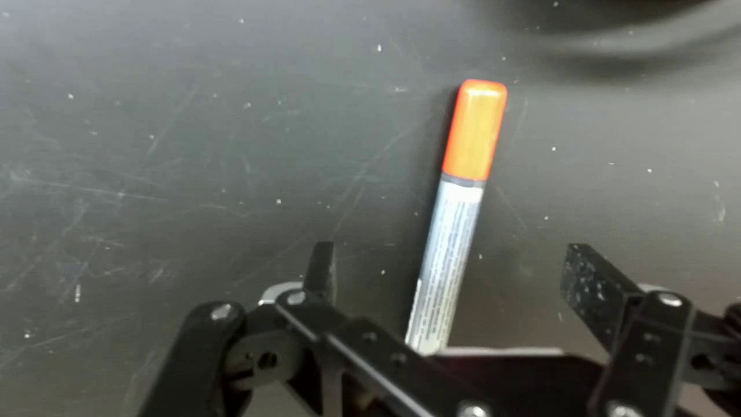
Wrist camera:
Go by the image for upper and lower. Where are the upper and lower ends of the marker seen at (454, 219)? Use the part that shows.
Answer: (485, 80) and (425, 355)
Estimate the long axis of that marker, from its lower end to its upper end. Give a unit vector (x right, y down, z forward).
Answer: x=0.15, y=-0.95, z=-0.28
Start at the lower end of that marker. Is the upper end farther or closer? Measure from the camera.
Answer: Closer.
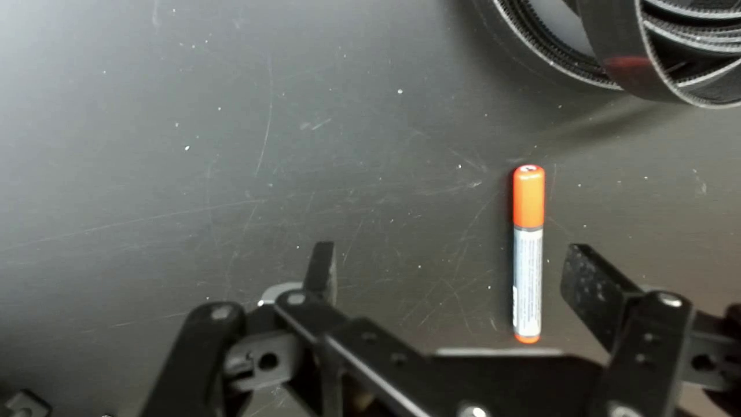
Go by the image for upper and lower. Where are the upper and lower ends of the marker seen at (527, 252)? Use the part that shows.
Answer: (528, 164) and (526, 343)
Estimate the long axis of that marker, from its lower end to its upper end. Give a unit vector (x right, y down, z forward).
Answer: x=-0.13, y=-0.92, z=-0.37
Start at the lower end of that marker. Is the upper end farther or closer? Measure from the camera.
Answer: Closer.
